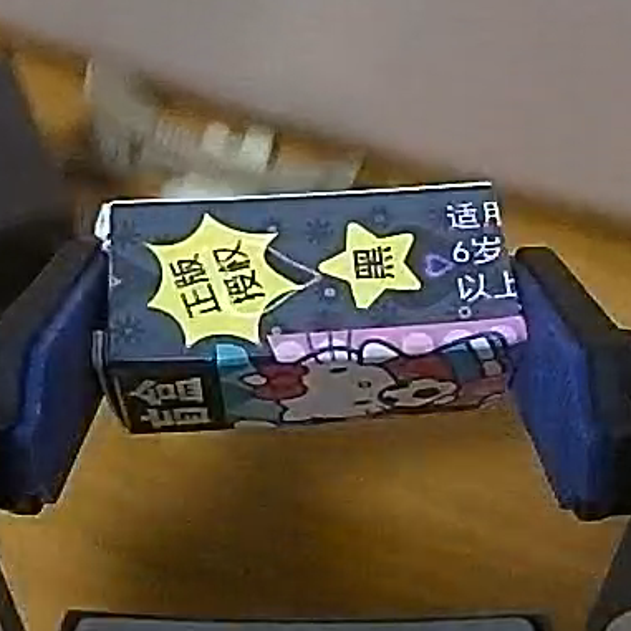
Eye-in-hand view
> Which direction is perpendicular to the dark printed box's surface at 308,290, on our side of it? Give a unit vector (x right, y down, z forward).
(-0.02, -0.56, -0.83)
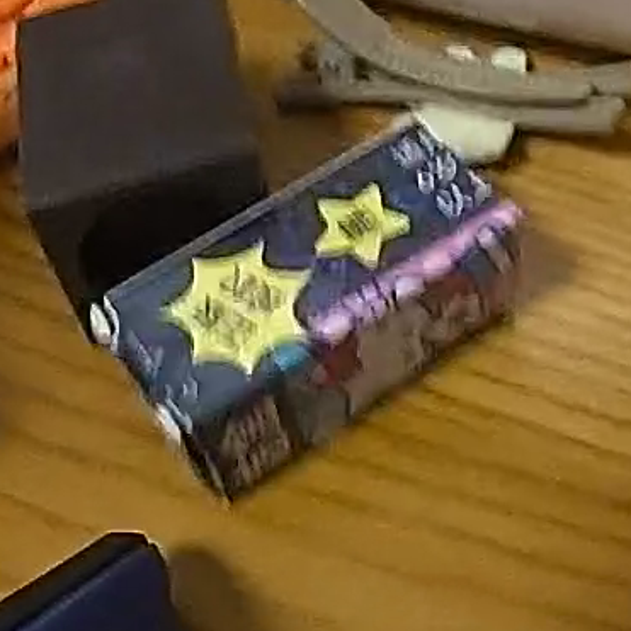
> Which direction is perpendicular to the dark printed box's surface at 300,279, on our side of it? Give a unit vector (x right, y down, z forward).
(-0.16, -0.55, -0.82)
